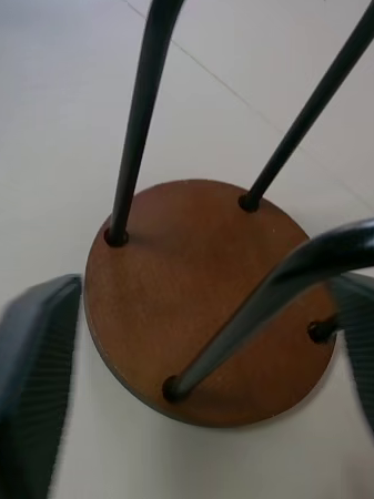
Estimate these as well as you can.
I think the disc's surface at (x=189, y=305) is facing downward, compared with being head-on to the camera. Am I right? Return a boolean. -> false
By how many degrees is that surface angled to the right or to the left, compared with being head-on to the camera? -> 15 degrees right
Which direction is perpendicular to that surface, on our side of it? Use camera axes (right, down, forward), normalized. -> (0.24, -0.48, -0.85)
